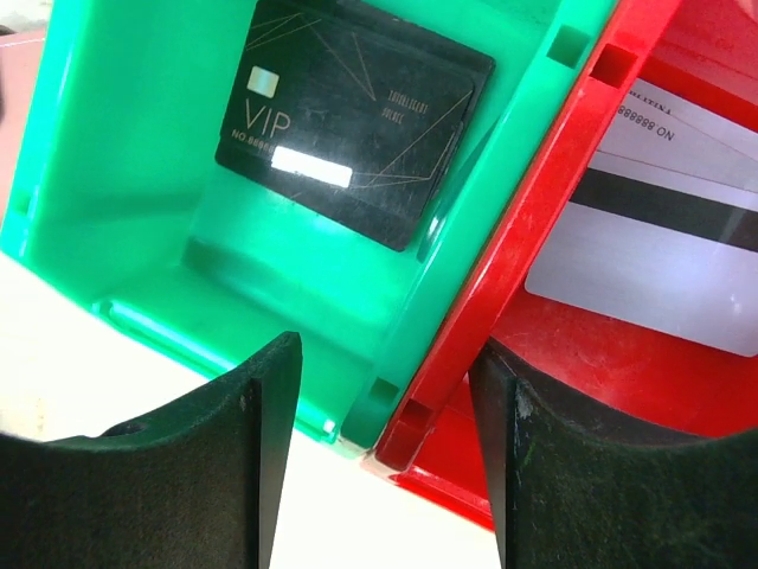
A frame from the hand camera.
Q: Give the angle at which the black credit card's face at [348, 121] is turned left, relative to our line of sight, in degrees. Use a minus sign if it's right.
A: 19
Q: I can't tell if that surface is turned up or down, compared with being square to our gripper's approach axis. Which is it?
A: Up
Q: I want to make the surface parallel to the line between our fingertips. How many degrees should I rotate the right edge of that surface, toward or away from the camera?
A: Turn it 14° away from the camera
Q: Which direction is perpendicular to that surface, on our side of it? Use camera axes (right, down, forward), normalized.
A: x=-0.26, y=0.19, z=-0.95
